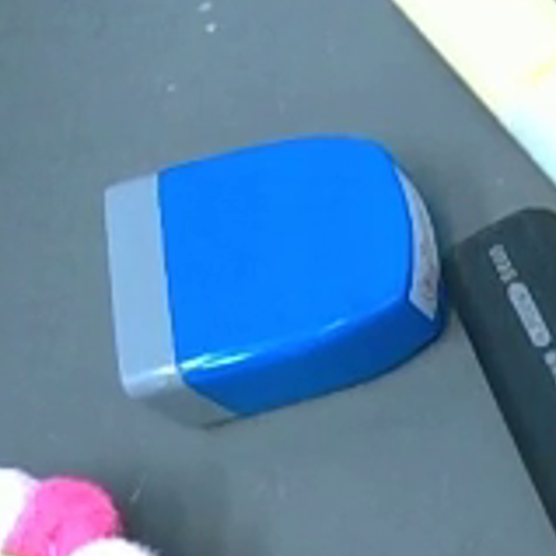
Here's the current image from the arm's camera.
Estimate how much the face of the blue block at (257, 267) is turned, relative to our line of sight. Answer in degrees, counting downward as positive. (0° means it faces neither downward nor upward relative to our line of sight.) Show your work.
Normal (right, down, forward): (-0.41, -0.40, -0.82)
Result: -26
